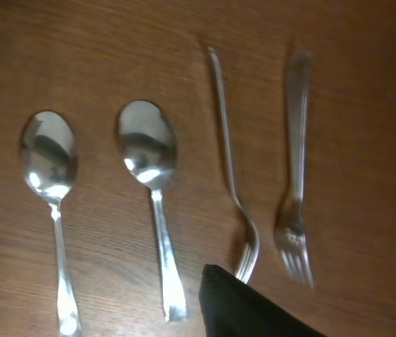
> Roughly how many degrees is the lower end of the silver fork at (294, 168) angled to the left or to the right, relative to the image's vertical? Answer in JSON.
{"direction": "left", "degrees": 3}
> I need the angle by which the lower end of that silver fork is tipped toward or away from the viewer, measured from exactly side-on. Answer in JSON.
{"direction": "away", "degrees": 8}
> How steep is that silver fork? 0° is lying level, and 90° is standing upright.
0 deg
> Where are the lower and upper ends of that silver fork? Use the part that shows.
(288, 283) and (300, 51)
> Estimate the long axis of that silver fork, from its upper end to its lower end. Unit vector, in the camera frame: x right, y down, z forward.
x=-0.01, y=0.99, z=0.13
